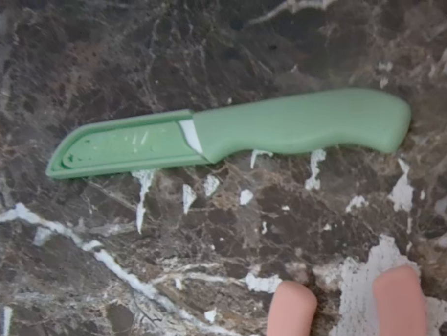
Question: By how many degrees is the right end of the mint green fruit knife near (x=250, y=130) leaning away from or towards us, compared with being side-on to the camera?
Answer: towards by 42 deg

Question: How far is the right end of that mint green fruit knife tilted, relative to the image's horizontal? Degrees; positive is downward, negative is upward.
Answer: -7

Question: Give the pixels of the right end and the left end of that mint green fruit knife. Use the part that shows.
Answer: (x=410, y=111) and (x=37, y=157)

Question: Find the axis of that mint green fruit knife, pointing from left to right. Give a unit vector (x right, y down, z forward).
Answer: (0.76, -0.13, -0.63)

